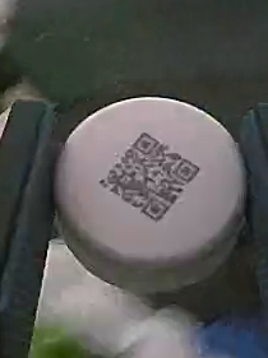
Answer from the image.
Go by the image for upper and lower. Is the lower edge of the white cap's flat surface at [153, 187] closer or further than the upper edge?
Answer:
Closer.
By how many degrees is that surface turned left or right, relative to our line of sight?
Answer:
Right by 4 degrees.
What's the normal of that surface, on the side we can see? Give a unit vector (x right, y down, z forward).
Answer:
[0.04, -0.37, -0.93]
